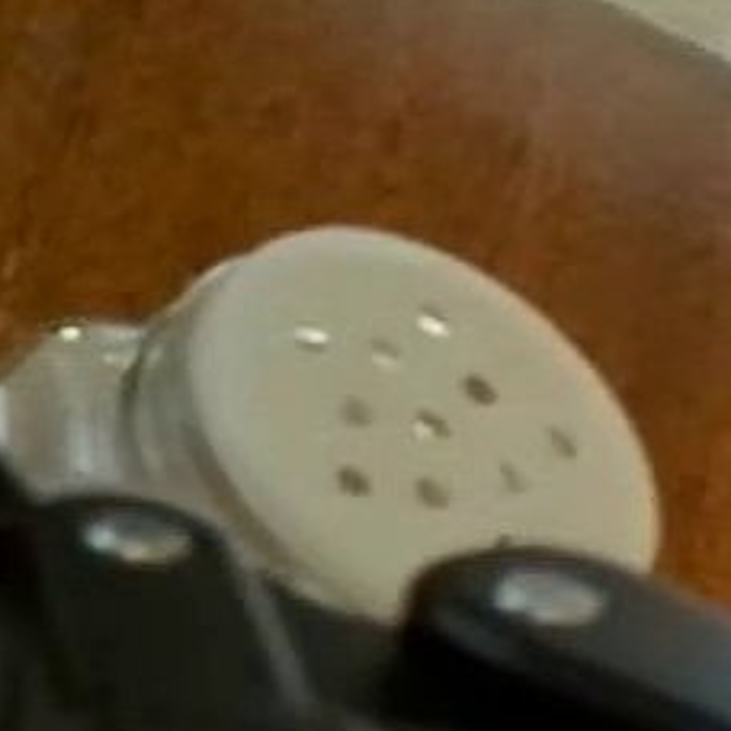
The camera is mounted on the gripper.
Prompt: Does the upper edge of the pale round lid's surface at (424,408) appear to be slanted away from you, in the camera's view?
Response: Yes

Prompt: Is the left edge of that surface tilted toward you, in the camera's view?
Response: Yes

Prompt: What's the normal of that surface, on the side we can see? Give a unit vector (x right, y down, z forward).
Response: x=0.57, y=-0.49, z=-0.67

